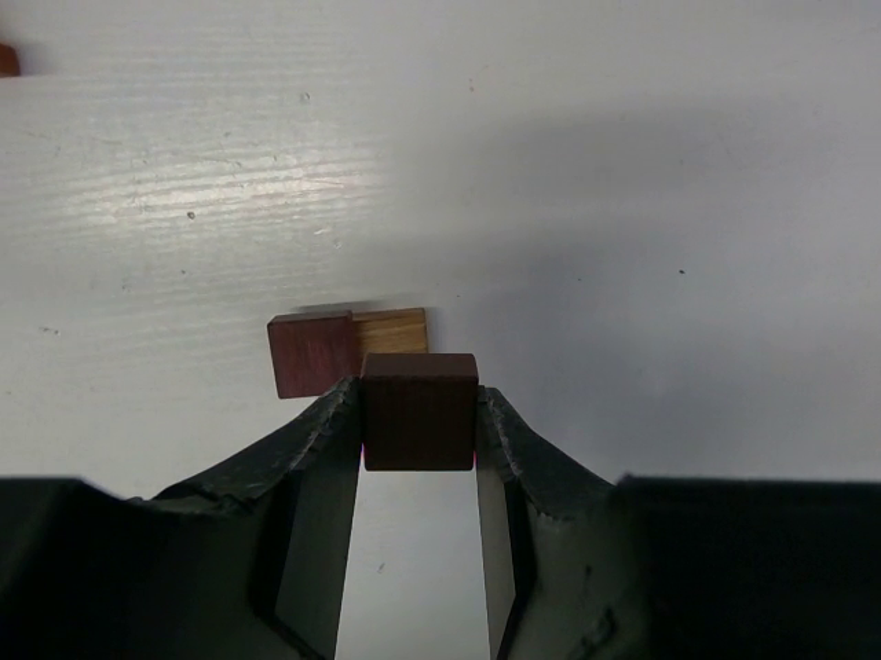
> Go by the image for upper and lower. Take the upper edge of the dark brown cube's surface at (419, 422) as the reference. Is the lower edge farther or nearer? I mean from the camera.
farther
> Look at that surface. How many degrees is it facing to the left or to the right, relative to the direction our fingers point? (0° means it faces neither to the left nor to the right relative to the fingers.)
left by 2 degrees
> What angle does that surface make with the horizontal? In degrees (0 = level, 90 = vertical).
7 degrees
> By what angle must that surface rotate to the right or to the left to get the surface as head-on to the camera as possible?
turn it right by 4 degrees
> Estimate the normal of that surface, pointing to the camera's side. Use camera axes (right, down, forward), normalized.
[-0.03, 0.34, -0.94]
